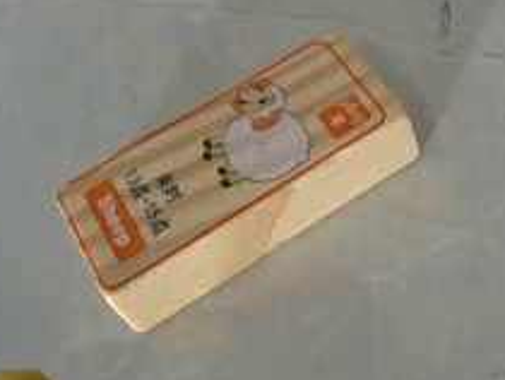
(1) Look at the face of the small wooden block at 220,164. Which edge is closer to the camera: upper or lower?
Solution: lower
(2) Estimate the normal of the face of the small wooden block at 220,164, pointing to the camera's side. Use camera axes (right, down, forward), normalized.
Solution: [-0.29, -0.51, -0.81]
